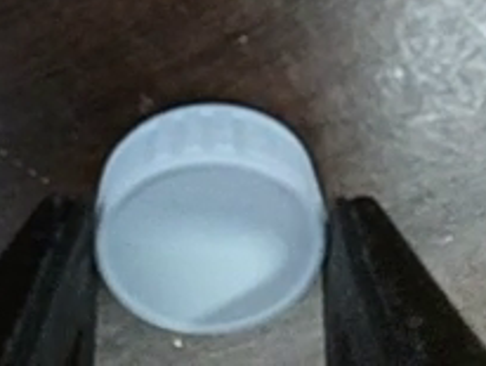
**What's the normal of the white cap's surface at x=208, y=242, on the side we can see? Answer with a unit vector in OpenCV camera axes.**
(0.01, 0.44, -0.90)

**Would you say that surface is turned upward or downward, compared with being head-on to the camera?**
Down.

